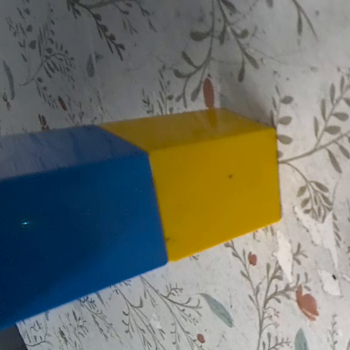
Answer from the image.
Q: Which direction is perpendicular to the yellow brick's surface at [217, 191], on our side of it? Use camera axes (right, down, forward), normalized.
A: [0.41, 0.26, -0.88]
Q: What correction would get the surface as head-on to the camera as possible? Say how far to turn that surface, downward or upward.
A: Turn it 18 degrees up.
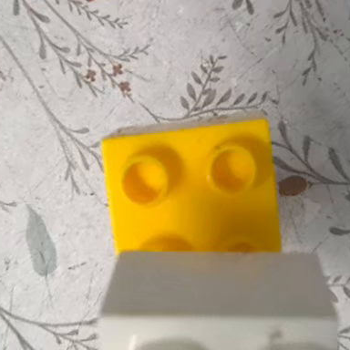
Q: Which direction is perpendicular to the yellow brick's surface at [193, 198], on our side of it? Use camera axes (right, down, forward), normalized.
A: [-0.13, 0.14, -0.98]
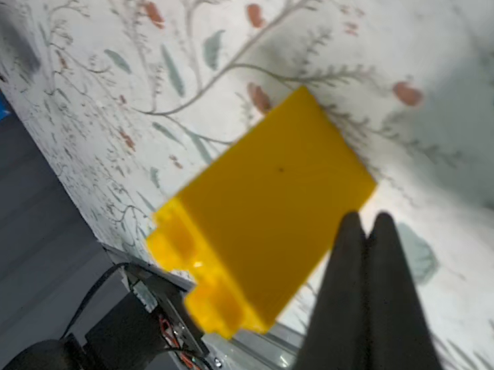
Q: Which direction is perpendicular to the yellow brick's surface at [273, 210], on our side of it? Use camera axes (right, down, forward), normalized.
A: [0.28, -0.16, -0.95]
